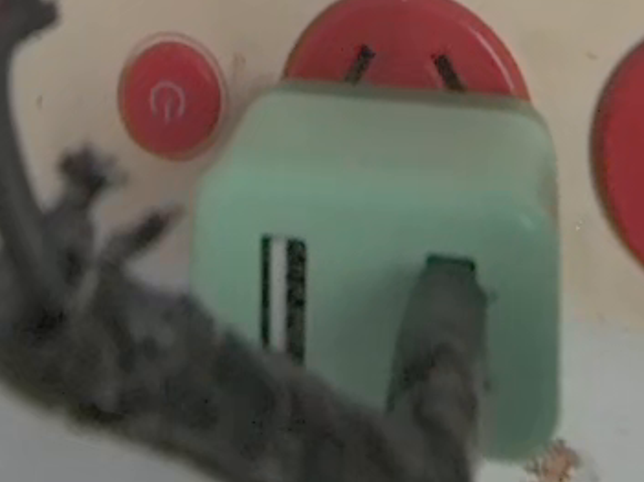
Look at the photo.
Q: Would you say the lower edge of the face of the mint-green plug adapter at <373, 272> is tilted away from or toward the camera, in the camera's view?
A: Away.
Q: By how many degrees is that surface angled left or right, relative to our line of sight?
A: Left by 8 degrees.
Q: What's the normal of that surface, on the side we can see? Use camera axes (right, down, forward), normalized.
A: x=-0.17, y=0.37, z=-0.92
